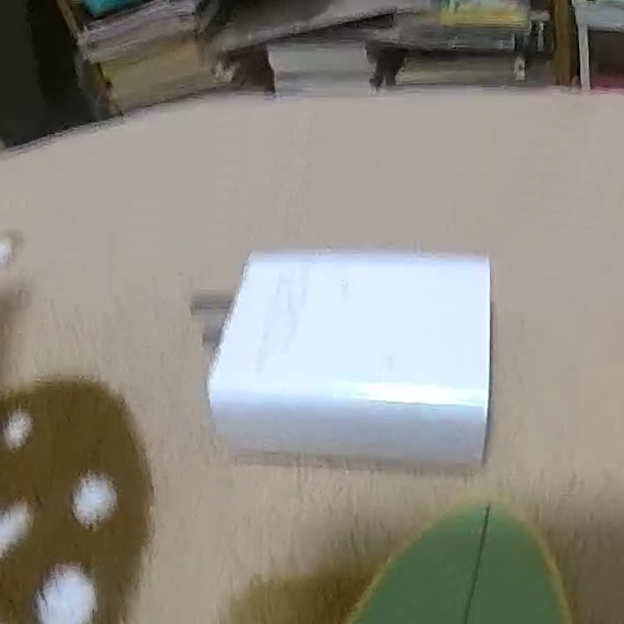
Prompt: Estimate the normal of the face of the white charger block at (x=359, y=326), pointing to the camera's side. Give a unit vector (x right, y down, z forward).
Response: [-0.16, -0.74, -0.65]

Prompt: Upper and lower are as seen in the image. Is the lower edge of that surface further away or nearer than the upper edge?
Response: Nearer

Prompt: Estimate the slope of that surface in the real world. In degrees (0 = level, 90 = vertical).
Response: 4 deg

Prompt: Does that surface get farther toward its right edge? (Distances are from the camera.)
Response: No

